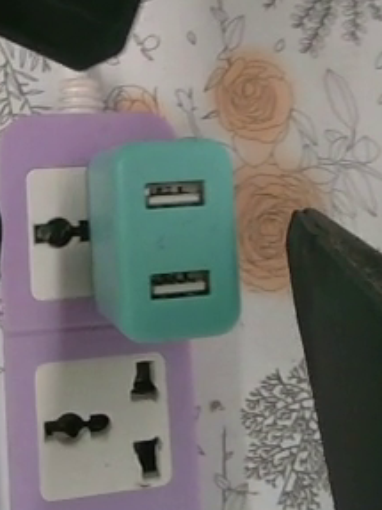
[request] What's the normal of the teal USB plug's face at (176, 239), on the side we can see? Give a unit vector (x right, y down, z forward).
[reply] x=0.26, y=0.07, z=-0.96
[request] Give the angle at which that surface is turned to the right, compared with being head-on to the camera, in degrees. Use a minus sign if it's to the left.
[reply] 14
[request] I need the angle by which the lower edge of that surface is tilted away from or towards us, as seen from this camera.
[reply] 3° away
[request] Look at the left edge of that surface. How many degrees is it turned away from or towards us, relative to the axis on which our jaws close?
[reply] 12° towards
